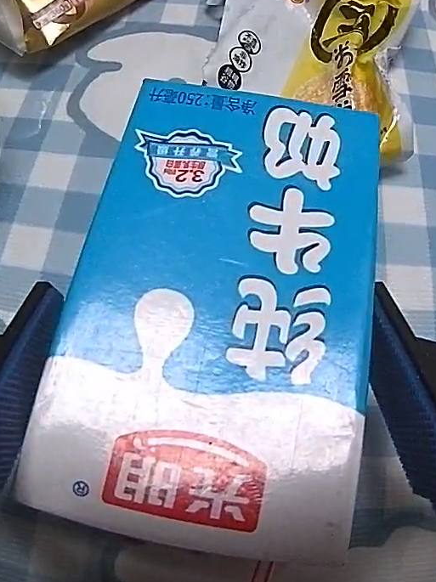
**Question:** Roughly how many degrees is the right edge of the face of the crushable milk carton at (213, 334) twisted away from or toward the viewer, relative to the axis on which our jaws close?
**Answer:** 1° toward the viewer

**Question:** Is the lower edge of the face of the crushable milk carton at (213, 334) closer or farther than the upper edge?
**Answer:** closer

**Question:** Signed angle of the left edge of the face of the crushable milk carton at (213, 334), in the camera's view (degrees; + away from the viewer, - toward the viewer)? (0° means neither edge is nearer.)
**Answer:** 1

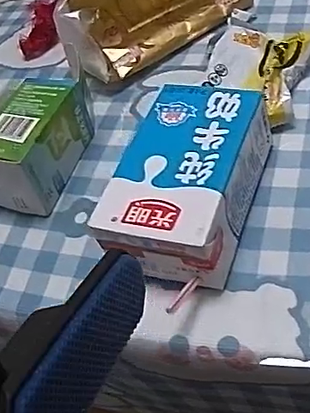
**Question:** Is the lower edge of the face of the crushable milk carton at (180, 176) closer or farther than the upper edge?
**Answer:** closer

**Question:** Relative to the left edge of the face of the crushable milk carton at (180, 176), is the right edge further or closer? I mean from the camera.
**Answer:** closer

